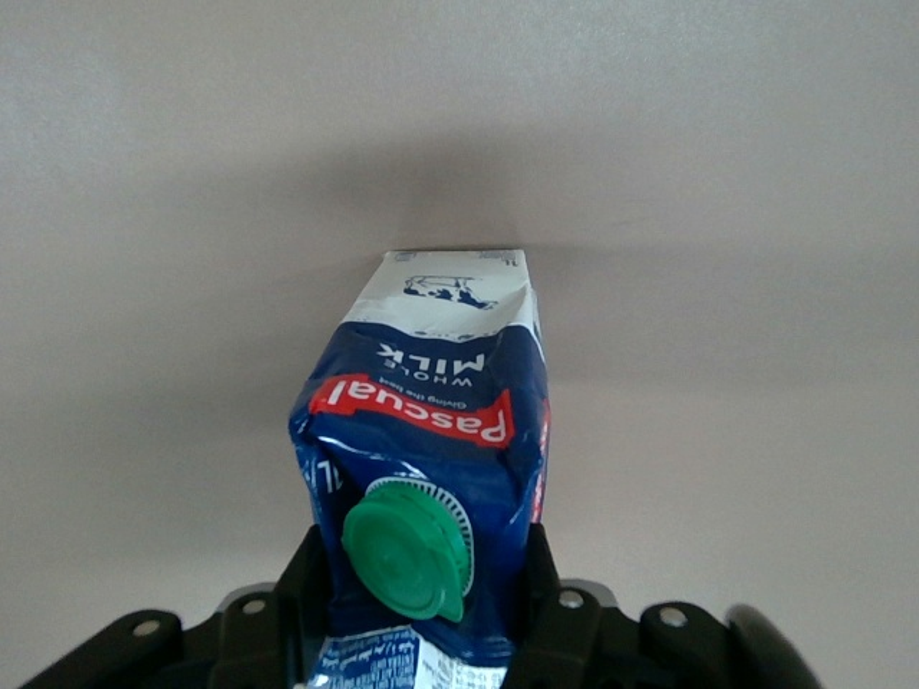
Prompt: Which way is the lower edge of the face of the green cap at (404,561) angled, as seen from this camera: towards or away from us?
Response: Away

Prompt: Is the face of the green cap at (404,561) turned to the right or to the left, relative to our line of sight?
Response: Left

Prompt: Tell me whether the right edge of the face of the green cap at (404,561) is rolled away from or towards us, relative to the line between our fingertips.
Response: Towards

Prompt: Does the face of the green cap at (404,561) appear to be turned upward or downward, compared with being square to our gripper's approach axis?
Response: Down

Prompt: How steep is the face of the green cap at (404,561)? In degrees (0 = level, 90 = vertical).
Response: 15°

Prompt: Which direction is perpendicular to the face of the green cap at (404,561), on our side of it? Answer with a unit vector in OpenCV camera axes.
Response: [-0.32, 0.30, -0.90]

